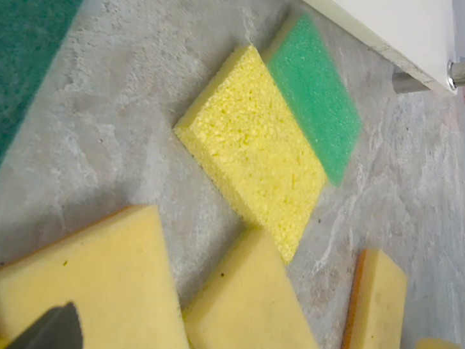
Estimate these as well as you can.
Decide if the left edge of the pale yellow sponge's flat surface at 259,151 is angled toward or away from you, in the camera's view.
Toward.
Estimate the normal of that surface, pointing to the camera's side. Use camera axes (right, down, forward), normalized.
[0.71, 0.01, -0.70]
